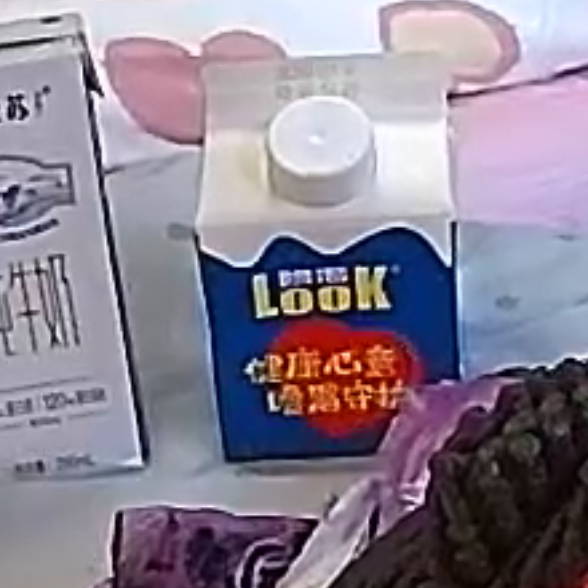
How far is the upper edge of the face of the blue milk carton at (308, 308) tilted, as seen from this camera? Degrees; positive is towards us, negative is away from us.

24

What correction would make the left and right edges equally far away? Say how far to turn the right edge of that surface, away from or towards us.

turn it 2° away from us

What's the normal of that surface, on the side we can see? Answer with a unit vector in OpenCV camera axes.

[-0.04, 0.40, -0.91]

